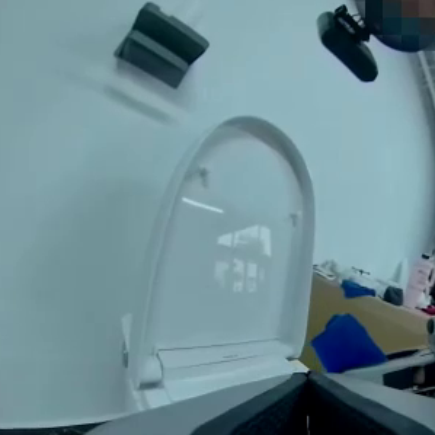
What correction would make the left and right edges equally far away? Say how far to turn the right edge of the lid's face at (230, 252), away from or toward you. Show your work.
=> Normal (right, down, forward): [0.47, -0.05, -0.88]
Result: turn it 31° toward me
